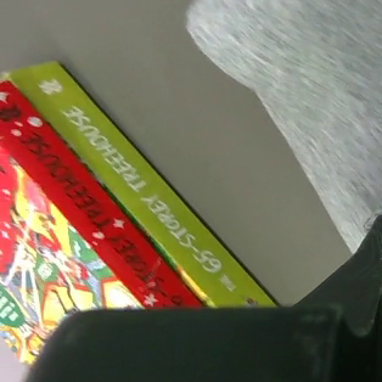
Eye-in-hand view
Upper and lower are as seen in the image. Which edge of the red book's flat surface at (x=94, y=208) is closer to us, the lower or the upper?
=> the lower edge
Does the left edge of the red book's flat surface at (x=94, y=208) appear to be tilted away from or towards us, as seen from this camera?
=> towards us
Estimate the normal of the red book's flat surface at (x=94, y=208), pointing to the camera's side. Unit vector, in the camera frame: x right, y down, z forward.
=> (0.34, -0.38, -0.86)
